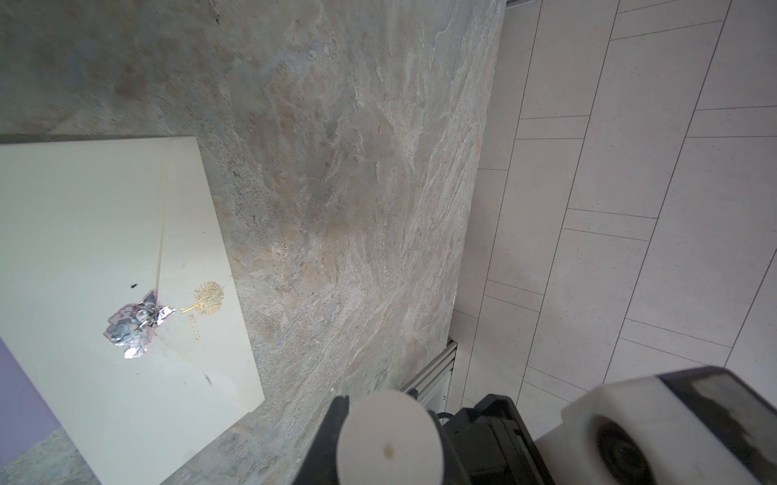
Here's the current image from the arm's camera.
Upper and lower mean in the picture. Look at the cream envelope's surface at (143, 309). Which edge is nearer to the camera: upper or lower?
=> Upper
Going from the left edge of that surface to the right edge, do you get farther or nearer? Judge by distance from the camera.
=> Farther
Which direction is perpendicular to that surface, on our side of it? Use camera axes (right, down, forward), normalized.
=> [0.80, 0.19, -0.57]
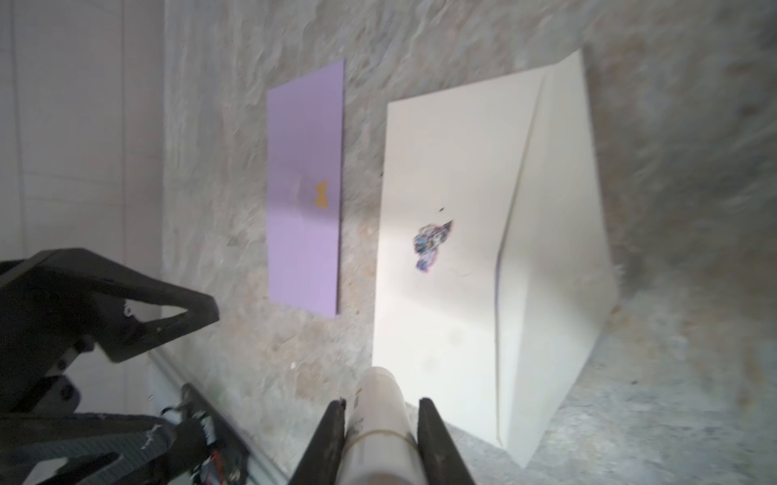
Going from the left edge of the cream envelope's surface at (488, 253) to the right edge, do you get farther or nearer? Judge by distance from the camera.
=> Nearer
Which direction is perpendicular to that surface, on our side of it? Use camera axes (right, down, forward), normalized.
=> [-0.52, -0.01, -0.85]
